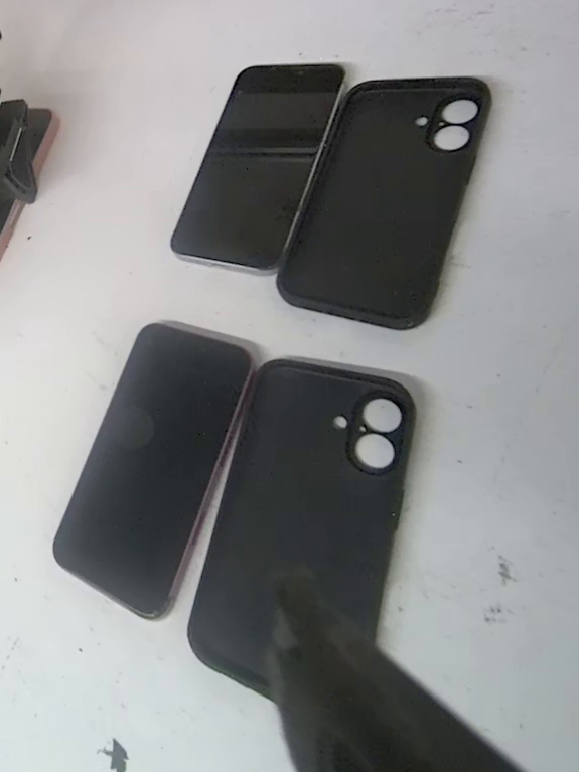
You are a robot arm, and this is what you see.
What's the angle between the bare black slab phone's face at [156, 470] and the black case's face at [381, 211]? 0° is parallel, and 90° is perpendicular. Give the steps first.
Normal (right, down, forward): (-0.17, -0.36, -0.92)
Other normal: (-0.16, -0.39, -0.91)
Result: 2°

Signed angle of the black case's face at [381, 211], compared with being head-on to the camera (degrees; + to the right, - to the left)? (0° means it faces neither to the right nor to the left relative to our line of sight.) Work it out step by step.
Normal (right, down, forward): (-0.16, -0.39, -0.91)
Result: -7

